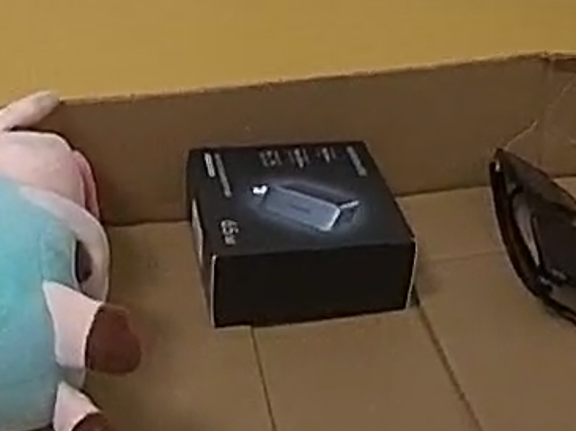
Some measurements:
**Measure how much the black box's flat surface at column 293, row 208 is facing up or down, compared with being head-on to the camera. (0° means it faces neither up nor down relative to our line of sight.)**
up by 55°

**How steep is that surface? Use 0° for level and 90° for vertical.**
3°

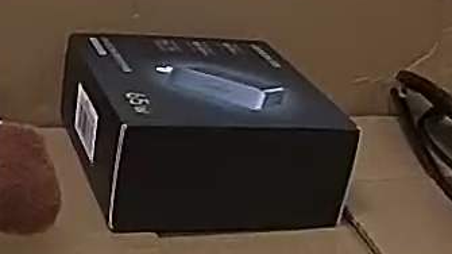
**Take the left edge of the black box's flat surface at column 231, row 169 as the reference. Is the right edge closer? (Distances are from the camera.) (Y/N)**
N

